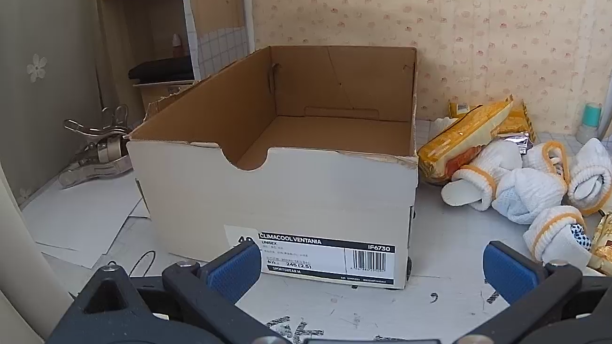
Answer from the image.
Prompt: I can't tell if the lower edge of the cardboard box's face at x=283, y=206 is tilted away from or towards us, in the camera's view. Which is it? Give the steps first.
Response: Normal (right, down, forward): (-0.27, 0.52, -0.81)
Result: away

